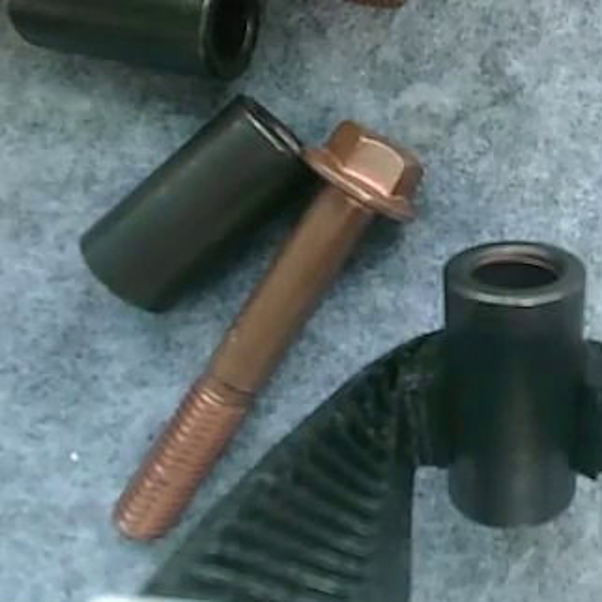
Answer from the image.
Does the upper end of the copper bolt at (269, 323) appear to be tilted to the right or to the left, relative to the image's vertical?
right
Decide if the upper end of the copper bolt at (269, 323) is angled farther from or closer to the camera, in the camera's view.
closer
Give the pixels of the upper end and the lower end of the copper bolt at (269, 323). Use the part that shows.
(389, 140) and (129, 537)
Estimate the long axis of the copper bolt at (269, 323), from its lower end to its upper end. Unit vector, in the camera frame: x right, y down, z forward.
[0.50, -0.82, -0.29]
